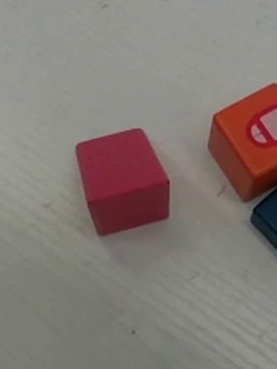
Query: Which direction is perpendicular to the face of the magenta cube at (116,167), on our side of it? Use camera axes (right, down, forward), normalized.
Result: x=-0.22, y=-0.86, z=-0.45
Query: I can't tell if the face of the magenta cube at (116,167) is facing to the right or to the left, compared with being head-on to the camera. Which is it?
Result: to the left
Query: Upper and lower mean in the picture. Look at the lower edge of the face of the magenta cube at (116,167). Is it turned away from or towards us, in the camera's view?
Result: towards us
